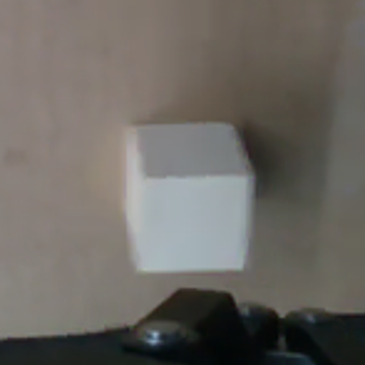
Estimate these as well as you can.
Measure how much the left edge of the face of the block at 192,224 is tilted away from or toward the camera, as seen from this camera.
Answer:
2° toward the camera
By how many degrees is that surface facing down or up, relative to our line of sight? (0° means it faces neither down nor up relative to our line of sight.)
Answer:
34° down
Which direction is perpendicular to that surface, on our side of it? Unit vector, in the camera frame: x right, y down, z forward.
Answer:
(0.02, 0.53, -0.85)
